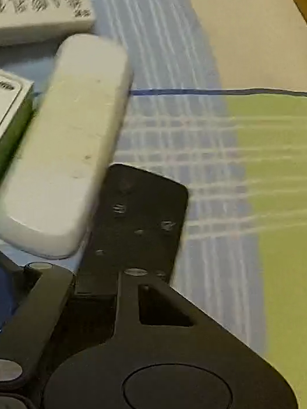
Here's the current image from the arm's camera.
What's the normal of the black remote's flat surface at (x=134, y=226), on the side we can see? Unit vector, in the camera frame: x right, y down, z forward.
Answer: [0.27, -0.43, -0.86]
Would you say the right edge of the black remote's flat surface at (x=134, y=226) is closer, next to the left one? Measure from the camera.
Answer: no
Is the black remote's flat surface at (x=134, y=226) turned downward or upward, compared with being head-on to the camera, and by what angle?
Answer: 23 degrees up
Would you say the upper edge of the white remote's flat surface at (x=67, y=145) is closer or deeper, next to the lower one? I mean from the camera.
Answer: deeper
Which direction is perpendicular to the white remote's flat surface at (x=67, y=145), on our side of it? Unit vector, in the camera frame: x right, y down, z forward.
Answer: [0.31, -0.35, -0.88]
